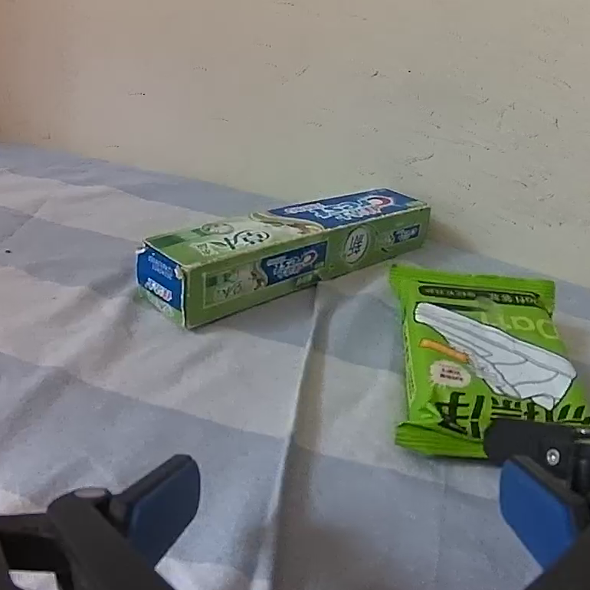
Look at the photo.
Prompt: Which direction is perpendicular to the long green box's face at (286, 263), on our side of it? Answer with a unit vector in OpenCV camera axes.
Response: x=0.71, y=0.33, z=-0.62

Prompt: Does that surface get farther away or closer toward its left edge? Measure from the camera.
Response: closer

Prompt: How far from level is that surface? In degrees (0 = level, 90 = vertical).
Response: 81 degrees

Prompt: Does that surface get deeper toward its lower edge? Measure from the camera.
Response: yep

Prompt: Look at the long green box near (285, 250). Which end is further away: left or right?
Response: the right end

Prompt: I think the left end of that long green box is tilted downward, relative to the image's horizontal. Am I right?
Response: yep

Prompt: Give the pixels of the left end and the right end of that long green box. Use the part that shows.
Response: (142, 297) and (429, 207)

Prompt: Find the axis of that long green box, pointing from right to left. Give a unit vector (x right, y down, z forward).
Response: x=-0.68, y=0.27, z=-0.68

